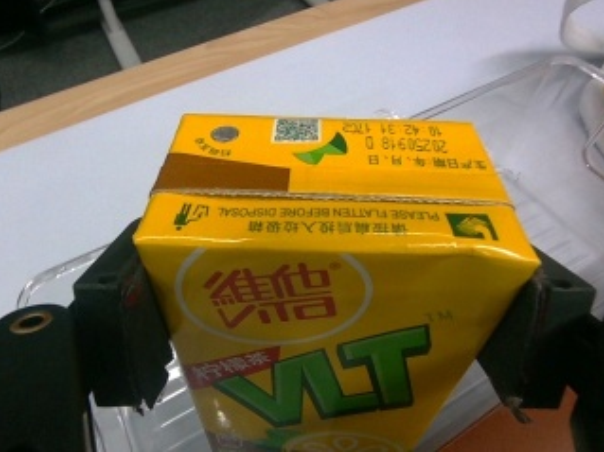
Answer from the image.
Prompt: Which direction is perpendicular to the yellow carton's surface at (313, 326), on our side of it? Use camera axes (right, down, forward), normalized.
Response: x=-0.01, y=0.61, z=-0.79

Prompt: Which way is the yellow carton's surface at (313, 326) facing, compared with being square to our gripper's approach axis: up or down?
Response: Down.

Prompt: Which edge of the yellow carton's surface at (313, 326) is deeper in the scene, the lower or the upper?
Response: Lower.

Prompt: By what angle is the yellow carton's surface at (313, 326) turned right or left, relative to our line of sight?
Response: 0°.

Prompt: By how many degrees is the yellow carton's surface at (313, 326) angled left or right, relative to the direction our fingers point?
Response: Left by 4°.

